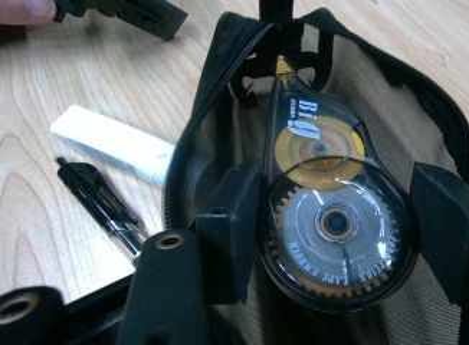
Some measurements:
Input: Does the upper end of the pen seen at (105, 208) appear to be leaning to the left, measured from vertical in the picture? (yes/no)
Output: Yes
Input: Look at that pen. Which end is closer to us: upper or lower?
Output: Lower
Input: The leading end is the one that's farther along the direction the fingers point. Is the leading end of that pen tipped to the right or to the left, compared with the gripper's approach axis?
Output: Left
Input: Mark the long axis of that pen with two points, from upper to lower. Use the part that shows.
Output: (63, 154) and (145, 257)
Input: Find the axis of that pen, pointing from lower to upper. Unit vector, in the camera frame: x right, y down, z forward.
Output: [-0.64, -0.66, 0.40]
